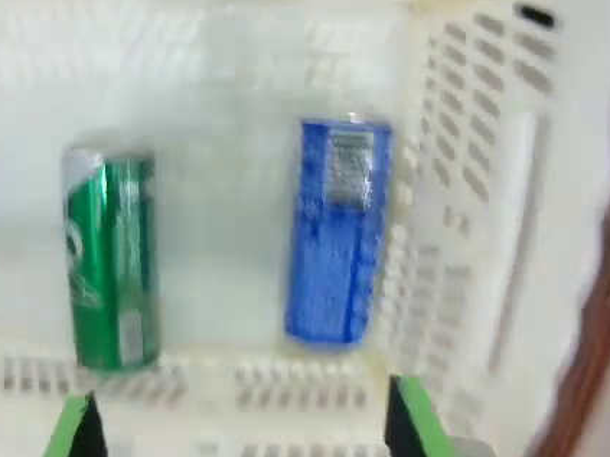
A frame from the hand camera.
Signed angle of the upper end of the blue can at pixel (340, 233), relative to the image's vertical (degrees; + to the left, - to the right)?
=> -7
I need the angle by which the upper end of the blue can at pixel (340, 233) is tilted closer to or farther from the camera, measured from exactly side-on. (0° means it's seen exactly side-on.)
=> 11 deg closer
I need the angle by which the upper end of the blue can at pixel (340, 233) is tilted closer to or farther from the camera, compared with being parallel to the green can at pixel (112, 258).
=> 3 deg farther
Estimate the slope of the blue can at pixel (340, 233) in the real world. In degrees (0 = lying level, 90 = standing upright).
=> 4 deg
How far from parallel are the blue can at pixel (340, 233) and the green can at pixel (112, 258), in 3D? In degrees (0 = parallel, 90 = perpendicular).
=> 5 deg
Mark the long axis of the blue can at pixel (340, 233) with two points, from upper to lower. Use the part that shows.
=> (351, 119) and (325, 346)
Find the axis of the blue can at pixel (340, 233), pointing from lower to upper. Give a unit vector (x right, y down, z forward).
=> x=0.10, y=-0.98, z=-0.18
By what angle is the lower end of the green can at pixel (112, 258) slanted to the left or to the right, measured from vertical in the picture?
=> 4 deg right
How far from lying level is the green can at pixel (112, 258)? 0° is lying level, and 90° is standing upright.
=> 1 deg
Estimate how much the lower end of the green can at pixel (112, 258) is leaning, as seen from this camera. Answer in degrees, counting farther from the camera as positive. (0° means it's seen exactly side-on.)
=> 17
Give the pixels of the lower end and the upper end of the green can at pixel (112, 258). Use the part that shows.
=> (121, 372) and (106, 144)
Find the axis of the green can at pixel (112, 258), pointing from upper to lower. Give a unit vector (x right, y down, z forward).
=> x=-0.04, y=0.97, z=0.23
